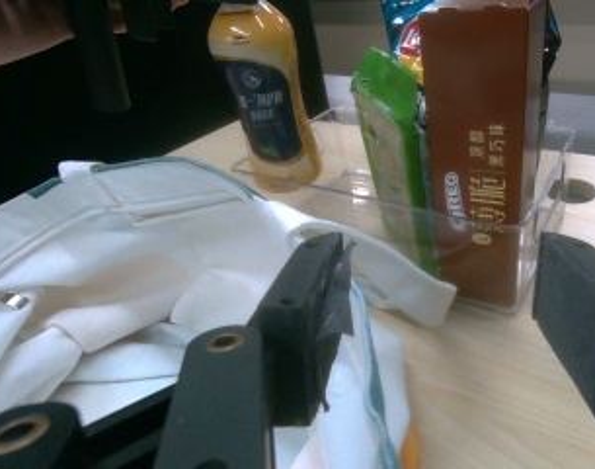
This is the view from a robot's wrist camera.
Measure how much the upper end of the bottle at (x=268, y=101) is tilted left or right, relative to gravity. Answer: right by 1°
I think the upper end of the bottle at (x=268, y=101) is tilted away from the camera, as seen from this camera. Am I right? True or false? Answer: false
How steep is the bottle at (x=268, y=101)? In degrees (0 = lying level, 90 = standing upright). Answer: 87°
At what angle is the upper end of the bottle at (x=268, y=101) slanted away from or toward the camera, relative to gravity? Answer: toward the camera by 3°
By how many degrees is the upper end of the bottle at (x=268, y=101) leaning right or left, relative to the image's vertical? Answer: left by 15°
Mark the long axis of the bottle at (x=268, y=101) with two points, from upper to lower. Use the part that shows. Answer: (x=240, y=0) and (x=292, y=189)
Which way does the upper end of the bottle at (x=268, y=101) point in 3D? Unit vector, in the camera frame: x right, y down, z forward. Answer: x=-0.22, y=-0.78, z=-0.58
